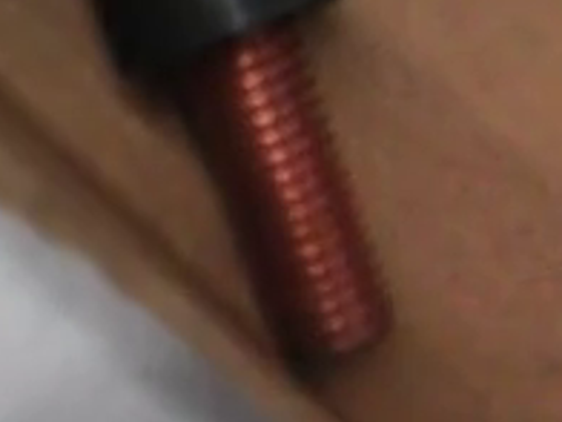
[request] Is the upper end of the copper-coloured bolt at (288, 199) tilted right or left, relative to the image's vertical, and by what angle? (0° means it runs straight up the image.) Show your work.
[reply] Ends: upper (228, 43); lower (349, 356)
Result: 21° left
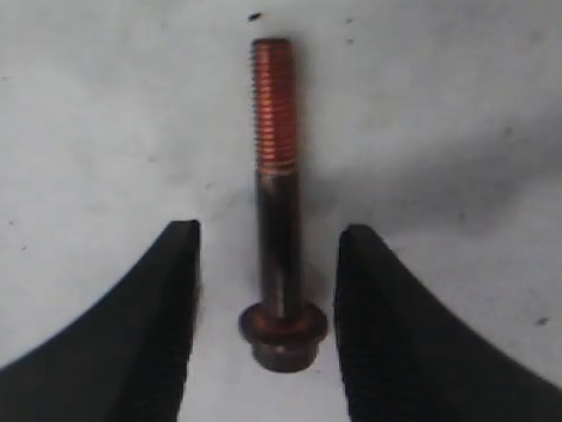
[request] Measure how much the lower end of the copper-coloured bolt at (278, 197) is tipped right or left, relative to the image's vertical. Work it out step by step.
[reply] Ends: lower (285, 372); upper (273, 37)
Result: 2° right
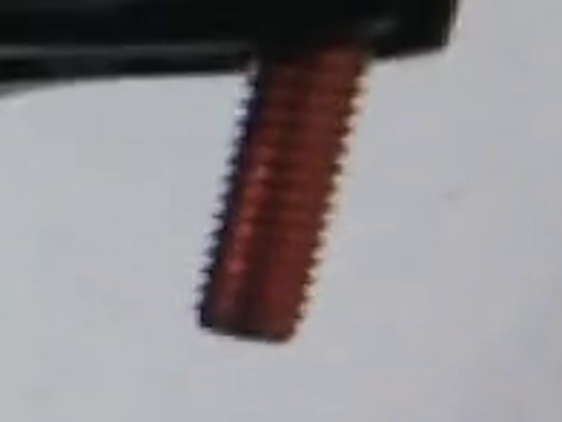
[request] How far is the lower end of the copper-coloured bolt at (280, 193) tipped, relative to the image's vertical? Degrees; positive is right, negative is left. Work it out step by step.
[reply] Ends: lower (249, 337); upper (313, 40)
Result: -12
